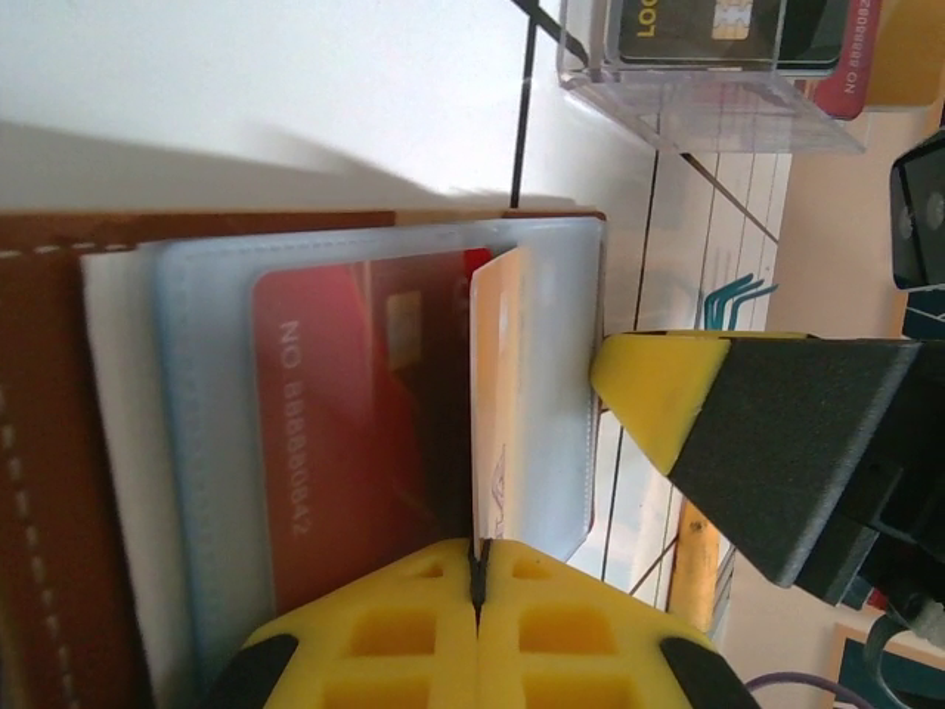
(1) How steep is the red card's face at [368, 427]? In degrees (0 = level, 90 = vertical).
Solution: 4 deg.
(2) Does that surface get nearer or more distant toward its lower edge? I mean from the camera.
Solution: More distant.
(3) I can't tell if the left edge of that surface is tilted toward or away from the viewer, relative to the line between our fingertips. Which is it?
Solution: Toward the viewer.
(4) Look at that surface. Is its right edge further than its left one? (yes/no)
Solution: Yes.
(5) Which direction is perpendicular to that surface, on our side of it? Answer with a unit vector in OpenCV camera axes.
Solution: (0.85, 0.08, -0.52)
